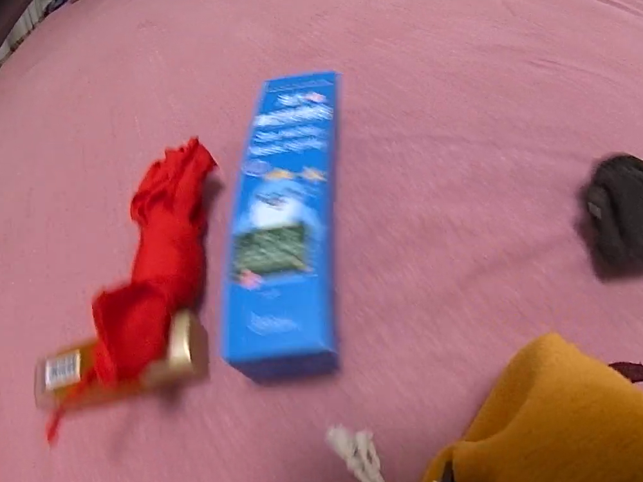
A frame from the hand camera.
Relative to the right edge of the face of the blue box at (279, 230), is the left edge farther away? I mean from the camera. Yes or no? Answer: Yes.
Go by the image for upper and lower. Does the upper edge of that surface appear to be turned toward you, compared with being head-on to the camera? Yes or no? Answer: No.
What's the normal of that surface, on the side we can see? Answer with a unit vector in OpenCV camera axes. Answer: [-0.13, -0.52, -0.85]
